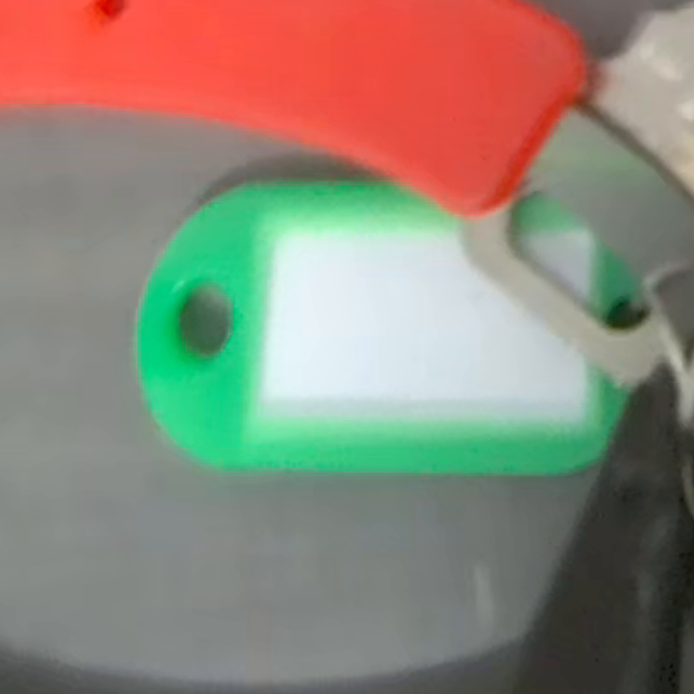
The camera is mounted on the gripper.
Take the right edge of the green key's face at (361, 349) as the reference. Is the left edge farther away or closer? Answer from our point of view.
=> farther away
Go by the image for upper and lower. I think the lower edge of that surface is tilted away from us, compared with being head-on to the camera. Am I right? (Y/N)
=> Y
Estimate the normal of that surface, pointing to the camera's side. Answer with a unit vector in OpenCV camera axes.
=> (-0.37, 0.25, -0.89)
